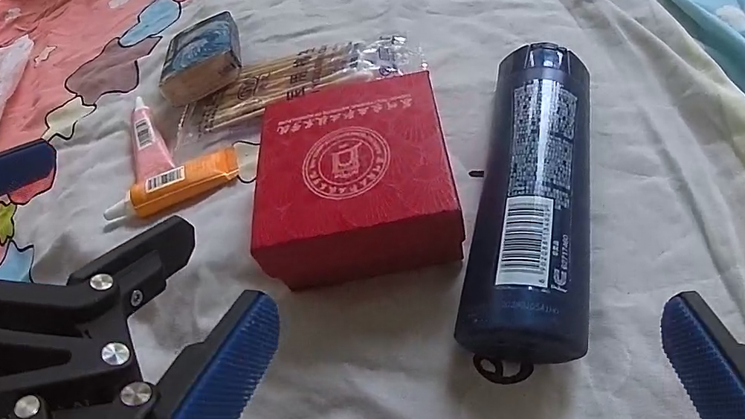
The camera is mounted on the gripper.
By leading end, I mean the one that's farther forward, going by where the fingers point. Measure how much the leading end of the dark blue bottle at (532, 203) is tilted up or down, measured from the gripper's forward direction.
38 degrees up
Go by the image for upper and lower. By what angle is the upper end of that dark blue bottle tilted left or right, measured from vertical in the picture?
4 degrees right
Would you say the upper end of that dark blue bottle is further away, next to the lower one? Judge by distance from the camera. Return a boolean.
true
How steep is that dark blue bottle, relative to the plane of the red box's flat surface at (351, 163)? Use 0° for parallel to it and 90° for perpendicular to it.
0 degrees
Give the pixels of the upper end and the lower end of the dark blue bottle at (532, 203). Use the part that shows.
(542, 43) and (517, 362)
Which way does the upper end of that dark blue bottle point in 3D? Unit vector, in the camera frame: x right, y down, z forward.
x=0.26, y=-0.84, z=0.48
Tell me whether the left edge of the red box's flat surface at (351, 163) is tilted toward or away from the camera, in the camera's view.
away
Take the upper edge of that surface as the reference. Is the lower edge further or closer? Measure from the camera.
closer
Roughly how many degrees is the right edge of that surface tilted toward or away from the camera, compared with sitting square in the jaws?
3 degrees toward
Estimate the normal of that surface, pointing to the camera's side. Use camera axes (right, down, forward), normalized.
x=-0.23, y=-0.54, z=-0.81
